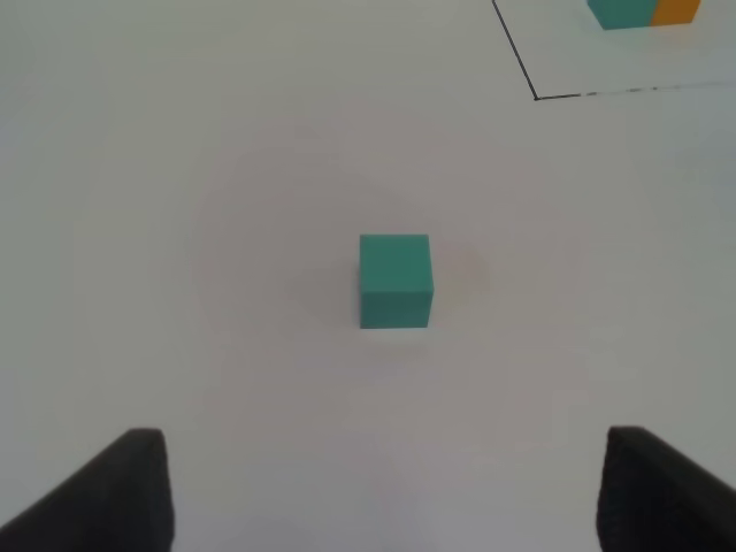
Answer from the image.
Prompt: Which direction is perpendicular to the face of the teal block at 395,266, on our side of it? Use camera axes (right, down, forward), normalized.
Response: (0.02, -0.58, -0.82)

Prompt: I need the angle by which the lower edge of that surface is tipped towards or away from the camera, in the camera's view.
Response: 36° towards

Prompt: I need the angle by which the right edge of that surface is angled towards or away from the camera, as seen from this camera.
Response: 4° away

